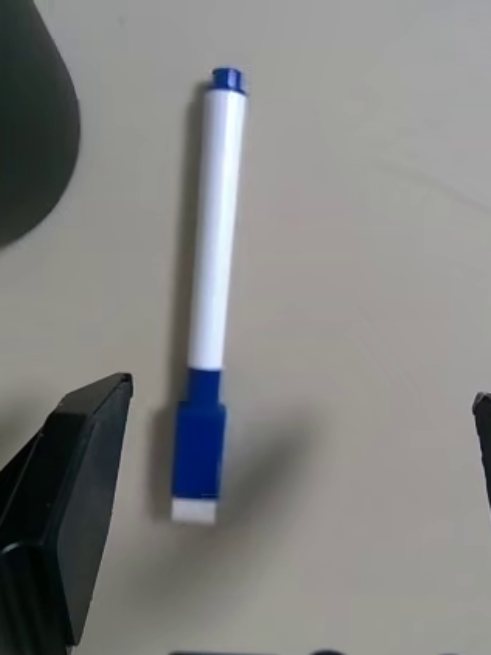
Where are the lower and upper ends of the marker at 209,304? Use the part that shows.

193,522 and 228,68

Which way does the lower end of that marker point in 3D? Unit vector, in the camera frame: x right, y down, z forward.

[-0.09, 0.99, 0.06]

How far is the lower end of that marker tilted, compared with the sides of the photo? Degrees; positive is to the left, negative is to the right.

4

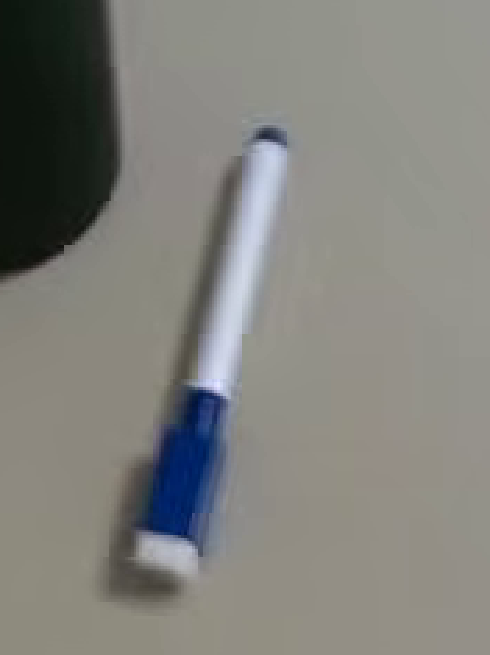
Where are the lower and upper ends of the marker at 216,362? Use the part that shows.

159,580 and 277,128

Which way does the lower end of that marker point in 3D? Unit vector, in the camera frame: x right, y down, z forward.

[-0.20, 0.80, -0.56]

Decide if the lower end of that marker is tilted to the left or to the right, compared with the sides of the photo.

left

